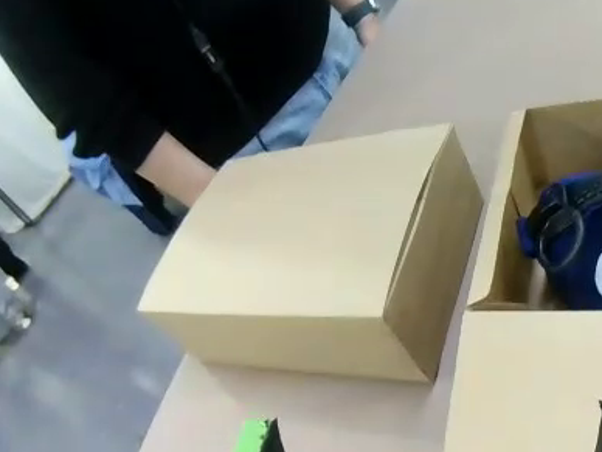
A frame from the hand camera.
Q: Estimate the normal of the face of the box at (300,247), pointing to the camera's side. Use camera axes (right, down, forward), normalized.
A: x=-0.47, y=-0.65, z=-0.59
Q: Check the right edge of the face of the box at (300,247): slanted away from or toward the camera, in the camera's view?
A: Toward.
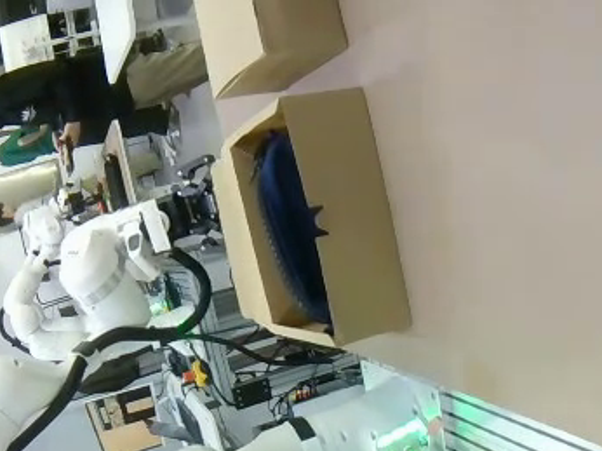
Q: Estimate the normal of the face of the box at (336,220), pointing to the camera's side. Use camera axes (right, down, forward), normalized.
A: x=0.36, y=-0.06, z=-0.93
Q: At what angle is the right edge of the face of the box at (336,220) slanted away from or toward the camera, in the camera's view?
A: Away by 24°.
